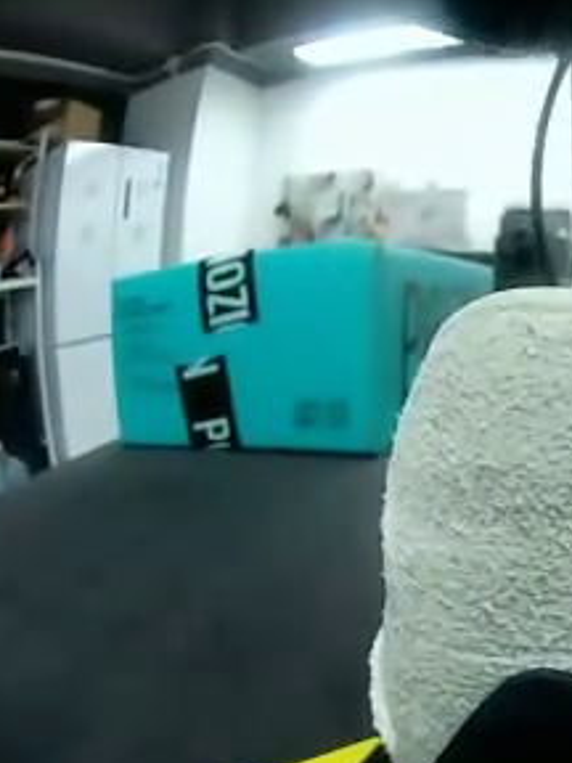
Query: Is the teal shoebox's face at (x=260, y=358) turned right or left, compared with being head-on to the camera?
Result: Left.
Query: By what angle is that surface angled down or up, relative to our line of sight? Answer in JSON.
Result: {"direction": "down", "degrees": 9}
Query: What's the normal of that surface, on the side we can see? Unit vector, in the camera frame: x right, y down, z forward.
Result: [-0.51, 0.16, -0.84]
